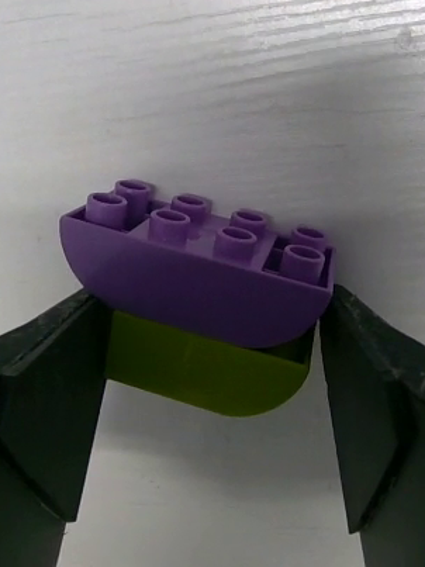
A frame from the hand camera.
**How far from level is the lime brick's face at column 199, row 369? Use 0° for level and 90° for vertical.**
4°

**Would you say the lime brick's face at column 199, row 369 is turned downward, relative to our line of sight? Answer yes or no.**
yes

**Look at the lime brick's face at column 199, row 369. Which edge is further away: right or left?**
left

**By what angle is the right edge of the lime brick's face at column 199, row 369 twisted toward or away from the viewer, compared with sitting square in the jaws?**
toward by 8°

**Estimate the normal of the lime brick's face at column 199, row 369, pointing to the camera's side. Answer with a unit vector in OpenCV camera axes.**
[-0.20, 0.43, -0.88]

